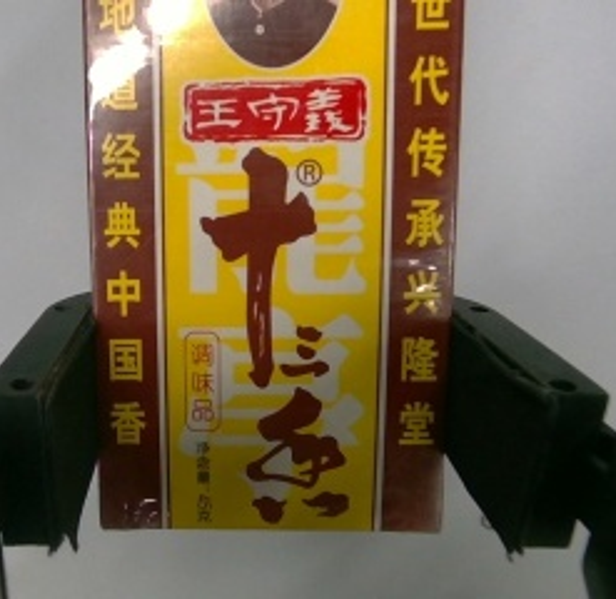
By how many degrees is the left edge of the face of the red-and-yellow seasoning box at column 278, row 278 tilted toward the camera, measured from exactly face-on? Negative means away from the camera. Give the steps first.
Normal (right, down, forward): x=0.12, y=0.13, z=-0.98
Result: 4
